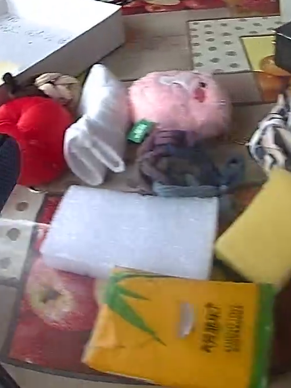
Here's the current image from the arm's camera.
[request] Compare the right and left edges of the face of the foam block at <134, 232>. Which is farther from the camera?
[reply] Left.
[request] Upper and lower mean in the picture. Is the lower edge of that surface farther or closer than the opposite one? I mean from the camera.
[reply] Closer.
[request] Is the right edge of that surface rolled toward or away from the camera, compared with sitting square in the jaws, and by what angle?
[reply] 8° toward.
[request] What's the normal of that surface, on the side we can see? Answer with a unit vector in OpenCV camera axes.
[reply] (-0.17, -0.57, -0.80)
